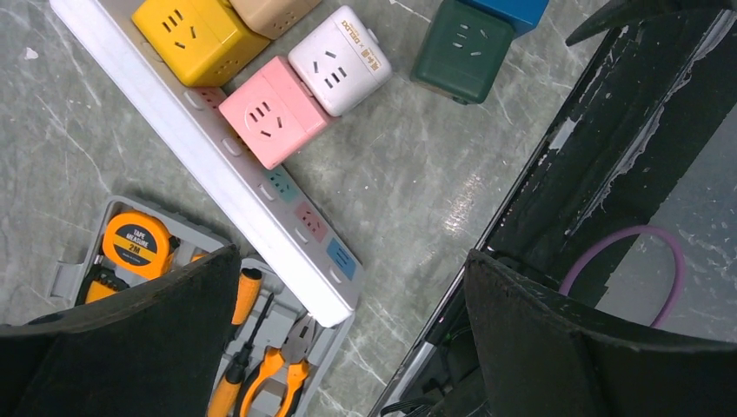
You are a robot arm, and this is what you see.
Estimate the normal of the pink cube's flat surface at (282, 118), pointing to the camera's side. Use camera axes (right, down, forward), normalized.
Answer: x=-0.07, y=0.28, z=-0.96
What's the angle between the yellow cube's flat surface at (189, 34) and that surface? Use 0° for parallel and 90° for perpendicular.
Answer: 1 degree.
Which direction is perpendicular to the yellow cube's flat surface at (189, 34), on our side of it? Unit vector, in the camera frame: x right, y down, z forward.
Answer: x=-0.07, y=0.29, z=-0.96
